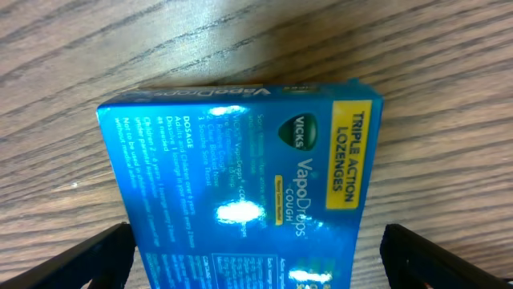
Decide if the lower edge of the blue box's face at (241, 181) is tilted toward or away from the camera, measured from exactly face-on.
away
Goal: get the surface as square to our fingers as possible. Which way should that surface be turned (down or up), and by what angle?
turn it 1 deg down
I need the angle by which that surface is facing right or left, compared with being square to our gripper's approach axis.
3 deg left
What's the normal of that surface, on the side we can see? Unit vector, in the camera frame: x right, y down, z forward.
[-0.05, 0.40, -0.92]
